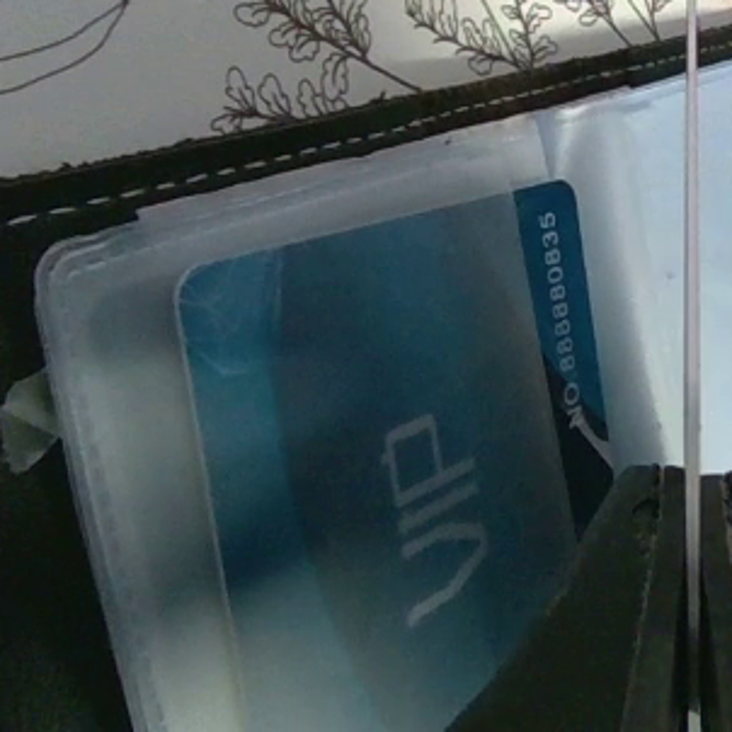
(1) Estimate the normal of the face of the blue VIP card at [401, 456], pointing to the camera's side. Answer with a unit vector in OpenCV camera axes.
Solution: [0.59, 0.07, -0.80]
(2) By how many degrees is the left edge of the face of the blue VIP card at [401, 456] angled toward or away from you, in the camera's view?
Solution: 38° toward.
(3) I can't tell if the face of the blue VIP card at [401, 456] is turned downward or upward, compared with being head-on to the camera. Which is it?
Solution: Down.
